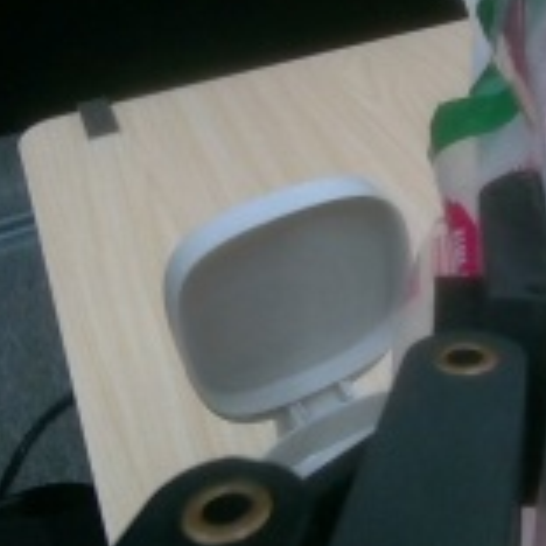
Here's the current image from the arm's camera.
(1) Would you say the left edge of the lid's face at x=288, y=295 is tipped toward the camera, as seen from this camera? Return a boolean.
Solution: True
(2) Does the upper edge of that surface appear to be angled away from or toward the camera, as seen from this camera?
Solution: Toward
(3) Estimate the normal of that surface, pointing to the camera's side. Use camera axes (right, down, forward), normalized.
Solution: (0.42, 0.60, -0.68)
